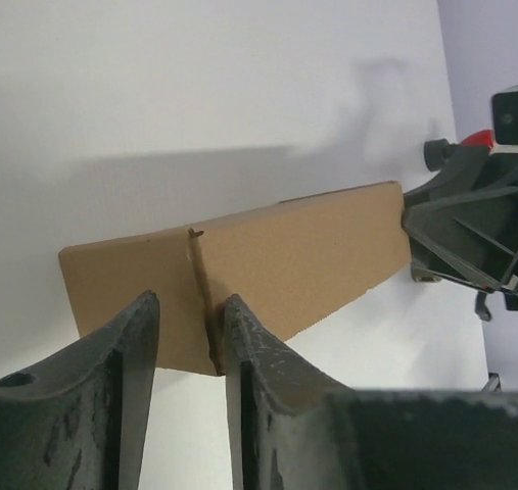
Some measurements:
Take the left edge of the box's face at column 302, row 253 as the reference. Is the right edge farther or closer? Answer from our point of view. Farther.
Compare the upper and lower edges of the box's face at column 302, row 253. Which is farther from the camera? Upper.
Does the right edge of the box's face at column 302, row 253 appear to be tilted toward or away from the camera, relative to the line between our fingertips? Away.
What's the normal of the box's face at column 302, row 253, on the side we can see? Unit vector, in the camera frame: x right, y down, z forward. x=0.79, y=-0.09, z=-0.61
